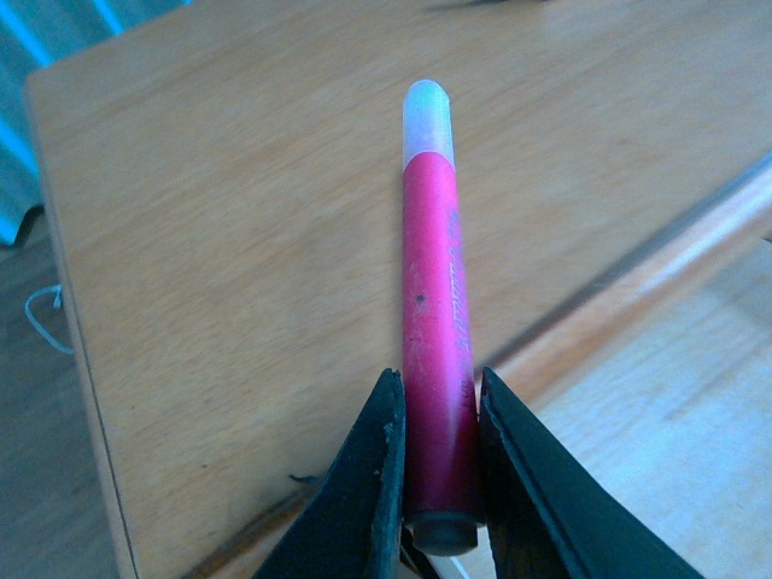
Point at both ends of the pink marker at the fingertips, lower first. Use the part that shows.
[448, 555] and [423, 80]
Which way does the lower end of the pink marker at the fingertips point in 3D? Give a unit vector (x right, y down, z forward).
x=-0.02, y=0.78, z=-0.62
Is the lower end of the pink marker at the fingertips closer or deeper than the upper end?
Closer
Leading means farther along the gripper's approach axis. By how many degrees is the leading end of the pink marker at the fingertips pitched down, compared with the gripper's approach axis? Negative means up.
-22
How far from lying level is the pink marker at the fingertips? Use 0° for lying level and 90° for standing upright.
1°
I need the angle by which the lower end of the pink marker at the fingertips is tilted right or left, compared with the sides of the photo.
Right by 3°
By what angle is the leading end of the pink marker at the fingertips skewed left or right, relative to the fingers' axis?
Right by 1°
